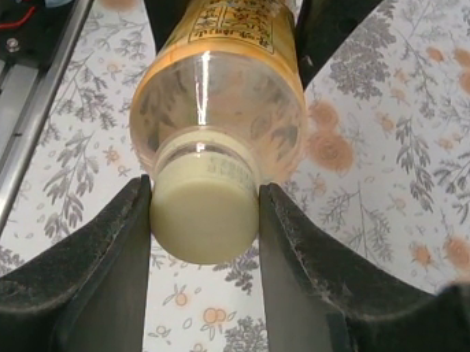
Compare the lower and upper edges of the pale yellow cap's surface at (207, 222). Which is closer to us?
upper
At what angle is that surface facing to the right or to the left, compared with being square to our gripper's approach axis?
right by 3 deg
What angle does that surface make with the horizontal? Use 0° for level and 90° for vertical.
62 deg
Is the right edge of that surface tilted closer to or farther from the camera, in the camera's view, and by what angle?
farther by 2 deg
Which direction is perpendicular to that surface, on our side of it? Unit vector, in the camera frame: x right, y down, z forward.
x=0.07, y=0.51, z=-0.85
